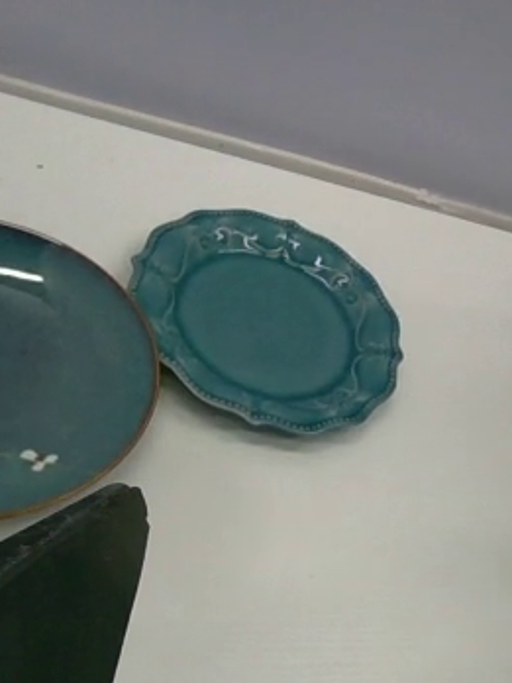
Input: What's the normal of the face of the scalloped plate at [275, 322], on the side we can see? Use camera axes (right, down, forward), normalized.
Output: (0.29, -0.61, -0.74)
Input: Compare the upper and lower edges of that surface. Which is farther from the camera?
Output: Upper.
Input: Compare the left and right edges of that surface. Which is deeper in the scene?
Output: Right.
